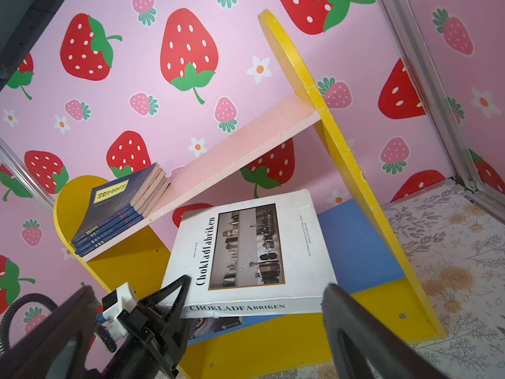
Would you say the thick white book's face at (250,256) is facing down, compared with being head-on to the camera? No
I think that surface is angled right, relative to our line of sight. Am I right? No
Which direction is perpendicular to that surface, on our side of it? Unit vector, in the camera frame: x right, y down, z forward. [-0.31, -0.74, -0.59]
